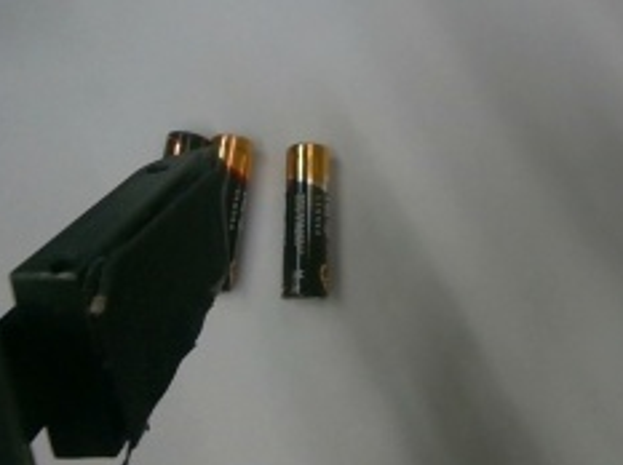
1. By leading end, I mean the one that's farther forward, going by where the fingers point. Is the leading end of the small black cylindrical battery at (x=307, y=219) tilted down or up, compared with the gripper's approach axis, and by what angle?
55° up
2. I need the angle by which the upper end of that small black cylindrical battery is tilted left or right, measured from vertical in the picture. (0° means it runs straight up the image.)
2° right
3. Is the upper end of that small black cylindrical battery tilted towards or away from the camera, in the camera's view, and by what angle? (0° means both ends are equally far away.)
10° away
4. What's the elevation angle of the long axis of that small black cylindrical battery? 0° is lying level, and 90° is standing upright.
2°
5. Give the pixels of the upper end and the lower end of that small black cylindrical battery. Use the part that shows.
(x=310, y=142) and (x=305, y=297)
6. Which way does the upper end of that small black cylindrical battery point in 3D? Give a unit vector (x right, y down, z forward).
[0.02, -0.99, 0.15]
